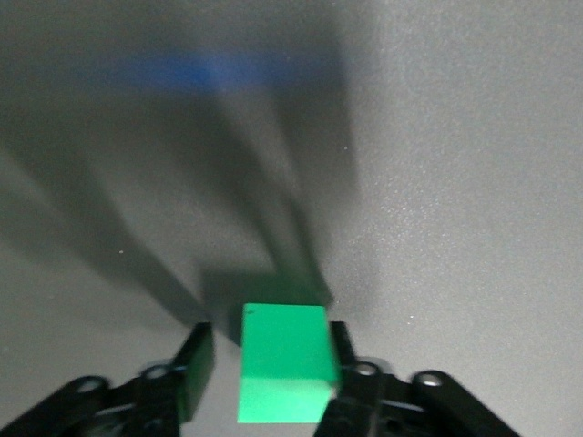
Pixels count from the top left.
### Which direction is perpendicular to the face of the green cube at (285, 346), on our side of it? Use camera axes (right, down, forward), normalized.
[0.12, -0.74, -0.66]

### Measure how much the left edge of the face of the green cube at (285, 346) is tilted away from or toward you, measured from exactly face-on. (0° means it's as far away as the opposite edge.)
Toward me by 7°

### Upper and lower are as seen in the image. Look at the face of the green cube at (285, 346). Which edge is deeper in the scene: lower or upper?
The upper edge

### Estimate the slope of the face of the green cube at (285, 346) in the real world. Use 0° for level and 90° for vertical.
83°

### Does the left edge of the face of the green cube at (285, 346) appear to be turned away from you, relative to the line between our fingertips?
Nope

